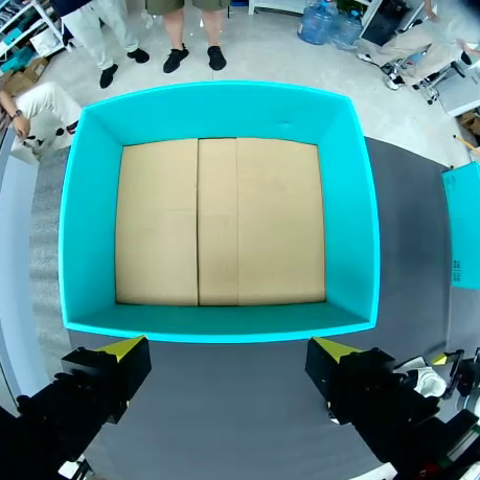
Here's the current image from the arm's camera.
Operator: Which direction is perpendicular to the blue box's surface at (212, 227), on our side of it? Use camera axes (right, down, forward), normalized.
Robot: (0.06, -0.08, -0.99)
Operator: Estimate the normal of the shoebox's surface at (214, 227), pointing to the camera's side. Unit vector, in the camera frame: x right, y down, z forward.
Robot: (0.06, -0.08, -1.00)
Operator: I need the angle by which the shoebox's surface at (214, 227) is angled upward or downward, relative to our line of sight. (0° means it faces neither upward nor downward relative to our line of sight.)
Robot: 8° up
